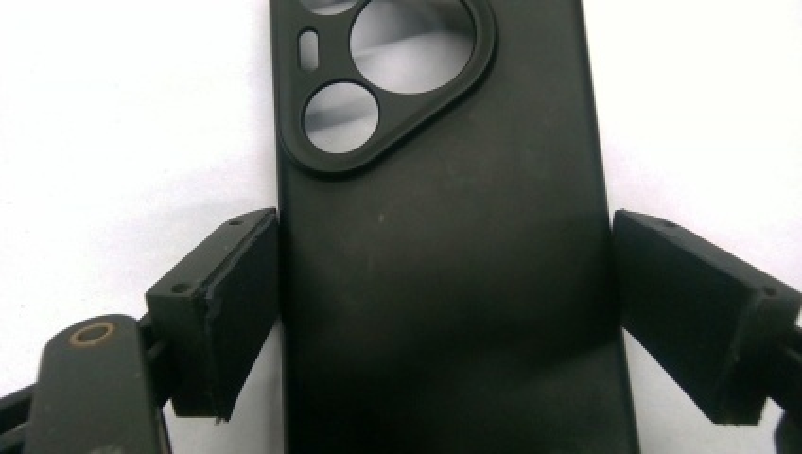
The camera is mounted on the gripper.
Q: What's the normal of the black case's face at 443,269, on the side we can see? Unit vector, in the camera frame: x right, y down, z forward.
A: x=-0.03, y=-0.12, z=-0.99
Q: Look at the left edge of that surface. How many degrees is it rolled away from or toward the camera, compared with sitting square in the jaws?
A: away by 2 deg
